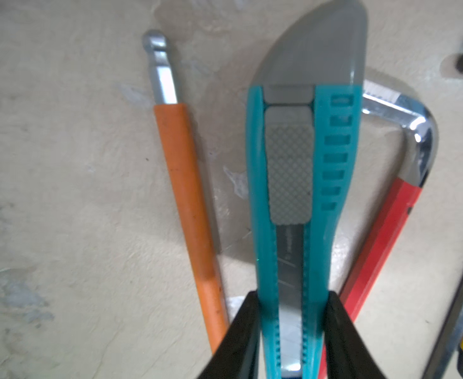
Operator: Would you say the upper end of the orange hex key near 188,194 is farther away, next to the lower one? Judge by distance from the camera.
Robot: nope
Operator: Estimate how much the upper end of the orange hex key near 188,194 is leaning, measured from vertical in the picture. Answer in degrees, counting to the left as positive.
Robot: 13
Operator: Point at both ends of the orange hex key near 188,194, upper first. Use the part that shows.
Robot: 151,30 and 223,347
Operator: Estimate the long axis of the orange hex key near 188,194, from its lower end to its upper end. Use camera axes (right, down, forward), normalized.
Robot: [-0.15, -0.93, -0.33]
